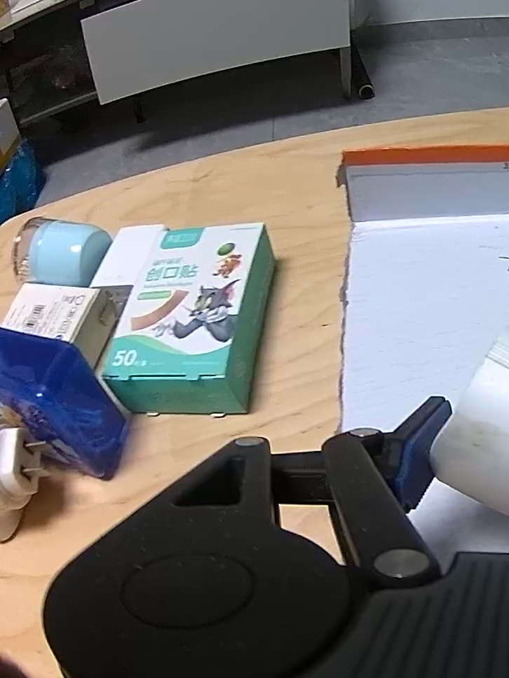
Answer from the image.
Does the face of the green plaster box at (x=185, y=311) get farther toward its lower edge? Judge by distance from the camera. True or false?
false

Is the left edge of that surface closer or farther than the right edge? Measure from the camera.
farther

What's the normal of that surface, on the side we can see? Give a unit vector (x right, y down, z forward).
x=-0.27, y=-0.62, z=-0.74

